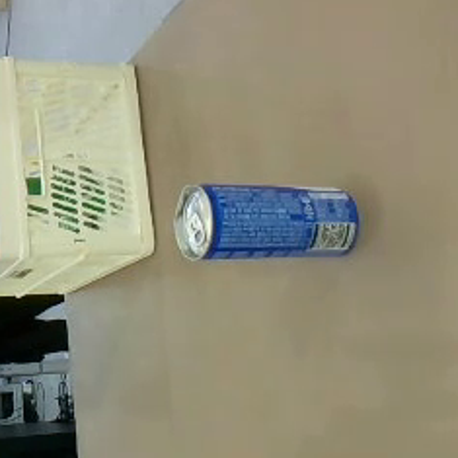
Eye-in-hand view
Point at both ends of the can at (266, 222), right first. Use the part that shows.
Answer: (357, 225) and (174, 221)
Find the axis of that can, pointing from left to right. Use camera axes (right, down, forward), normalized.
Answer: x=0.91, y=0.00, z=0.41
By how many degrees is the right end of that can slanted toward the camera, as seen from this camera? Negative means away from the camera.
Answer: -28
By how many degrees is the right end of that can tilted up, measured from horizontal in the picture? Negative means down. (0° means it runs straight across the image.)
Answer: -1
